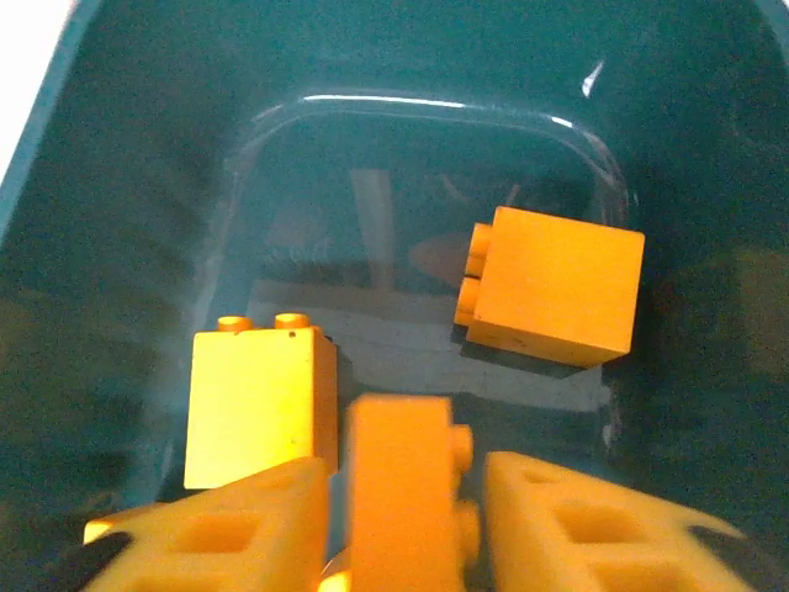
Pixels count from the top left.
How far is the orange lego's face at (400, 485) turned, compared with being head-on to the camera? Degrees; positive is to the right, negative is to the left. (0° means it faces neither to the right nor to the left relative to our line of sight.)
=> -3
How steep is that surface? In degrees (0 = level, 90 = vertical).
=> 16 degrees
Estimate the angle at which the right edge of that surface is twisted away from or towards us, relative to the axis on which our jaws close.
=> Towards by 2 degrees
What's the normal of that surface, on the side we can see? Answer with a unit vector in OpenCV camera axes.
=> [-0.06, -0.48, -0.88]
